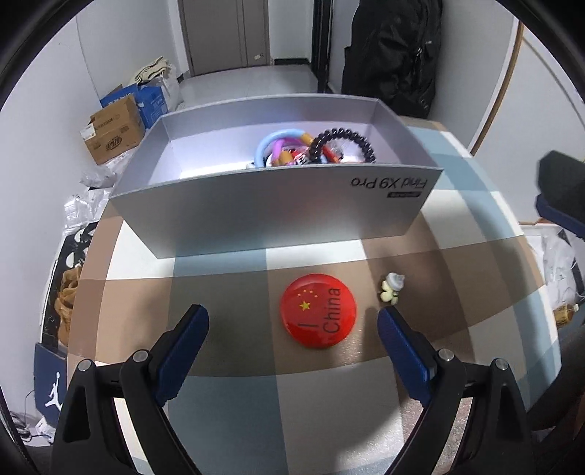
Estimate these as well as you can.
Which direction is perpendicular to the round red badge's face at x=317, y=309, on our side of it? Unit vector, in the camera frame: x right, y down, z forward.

[0.07, -0.54, -0.84]

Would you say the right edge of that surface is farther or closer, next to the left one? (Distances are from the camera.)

Farther.

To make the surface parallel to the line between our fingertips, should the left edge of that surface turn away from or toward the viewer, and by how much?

Turn it away from the viewer by 3°.

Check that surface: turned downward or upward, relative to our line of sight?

Up.

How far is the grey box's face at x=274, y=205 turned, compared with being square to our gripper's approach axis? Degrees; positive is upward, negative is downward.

-42

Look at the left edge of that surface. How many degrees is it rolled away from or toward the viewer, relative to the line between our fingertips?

Toward by 6°.

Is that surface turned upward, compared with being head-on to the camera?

No.

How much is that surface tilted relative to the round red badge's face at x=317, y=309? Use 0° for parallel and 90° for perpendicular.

87°.

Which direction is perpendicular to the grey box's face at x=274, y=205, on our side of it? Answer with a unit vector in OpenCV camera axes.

[0.12, 0.81, -0.57]

